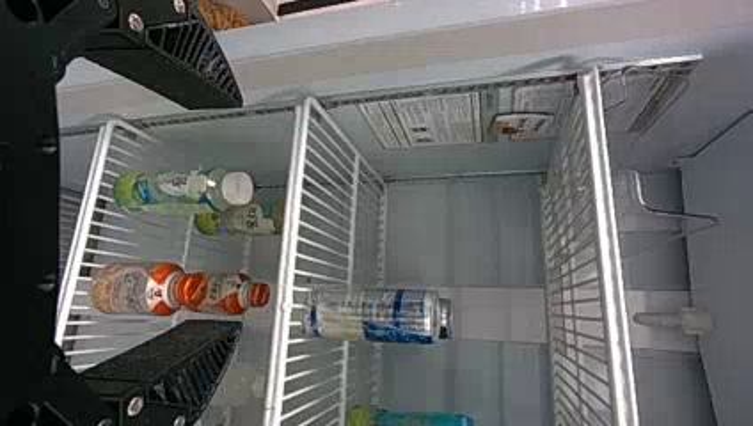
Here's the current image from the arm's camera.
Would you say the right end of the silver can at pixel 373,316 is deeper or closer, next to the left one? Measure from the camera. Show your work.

Ends: right 441,318; left 304,314
Axis, left to right (right, down, forward): x=0.96, y=-0.04, z=-0.27
Result: Closer.

